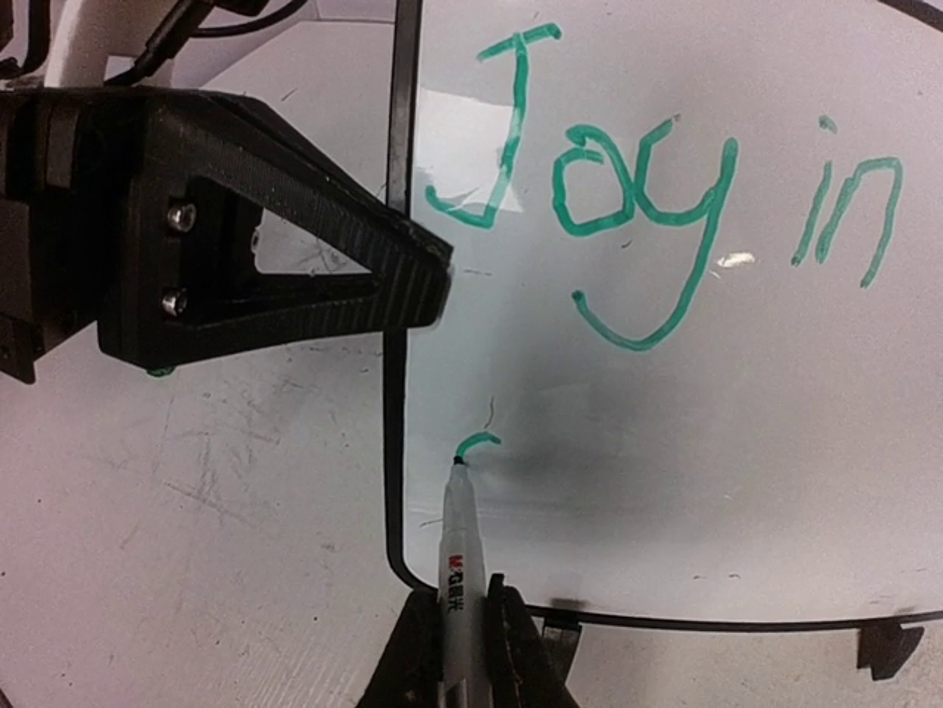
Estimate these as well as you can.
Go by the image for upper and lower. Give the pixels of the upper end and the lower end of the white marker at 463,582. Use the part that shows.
459,457 and 466,707
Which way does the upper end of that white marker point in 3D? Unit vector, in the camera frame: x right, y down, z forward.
(-0.03, -0.27, 0.96)
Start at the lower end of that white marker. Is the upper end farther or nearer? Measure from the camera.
farther
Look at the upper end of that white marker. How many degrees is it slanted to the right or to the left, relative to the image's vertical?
left by 2°
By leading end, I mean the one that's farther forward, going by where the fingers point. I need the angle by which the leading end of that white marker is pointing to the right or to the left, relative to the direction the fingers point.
left by 1°
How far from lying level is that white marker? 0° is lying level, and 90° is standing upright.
41°
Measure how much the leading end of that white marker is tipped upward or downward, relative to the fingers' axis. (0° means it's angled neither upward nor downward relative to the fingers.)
down by 11°
